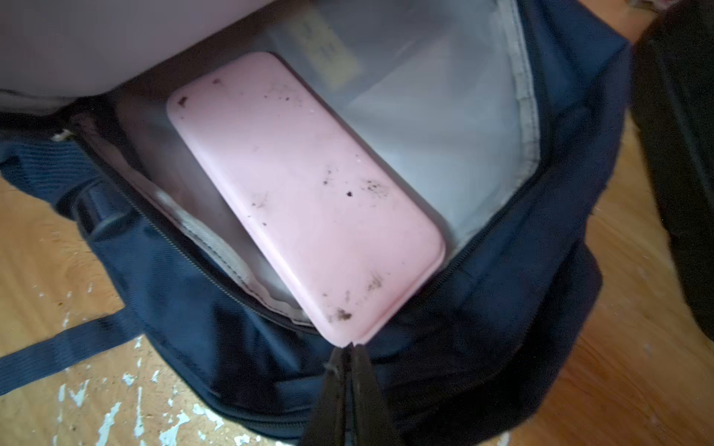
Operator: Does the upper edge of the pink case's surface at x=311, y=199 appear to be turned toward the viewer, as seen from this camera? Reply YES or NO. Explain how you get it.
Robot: Normal (right, down, forward): (0.07, -0.29, -0.96)
Result: NO
